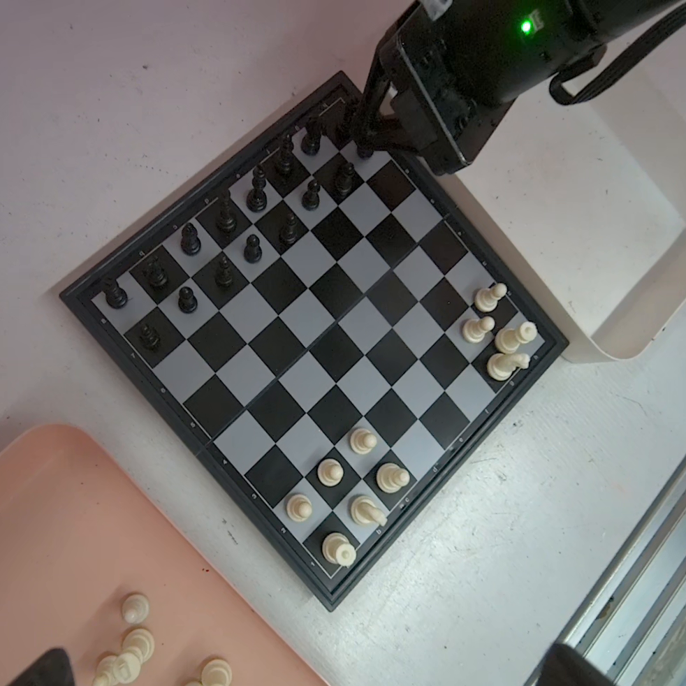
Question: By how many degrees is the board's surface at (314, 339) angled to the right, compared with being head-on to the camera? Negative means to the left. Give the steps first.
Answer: Normal (right, down, forward): [0.25, -0.26, -0.93]
Result: 11

